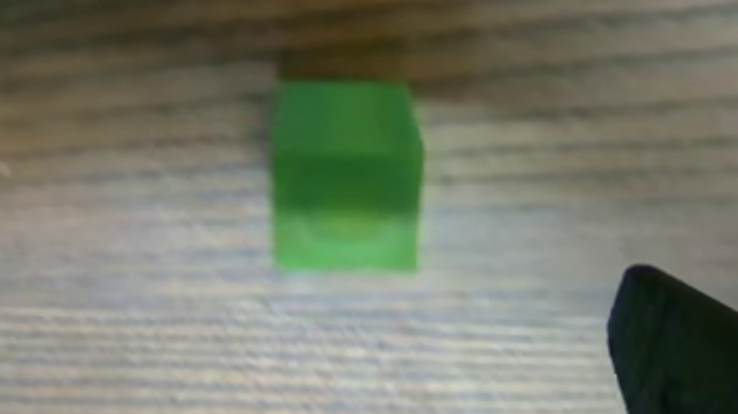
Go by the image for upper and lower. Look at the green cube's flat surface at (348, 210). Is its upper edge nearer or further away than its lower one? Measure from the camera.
nearer
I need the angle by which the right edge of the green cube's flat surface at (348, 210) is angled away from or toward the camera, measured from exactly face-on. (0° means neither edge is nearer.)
4° away
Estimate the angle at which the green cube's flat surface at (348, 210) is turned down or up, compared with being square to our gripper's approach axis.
7° up
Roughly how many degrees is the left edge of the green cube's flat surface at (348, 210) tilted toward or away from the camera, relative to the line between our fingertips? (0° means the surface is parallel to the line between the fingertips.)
1° away
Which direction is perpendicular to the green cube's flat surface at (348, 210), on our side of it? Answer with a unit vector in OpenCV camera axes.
(0.09, 0.52, -0.85)
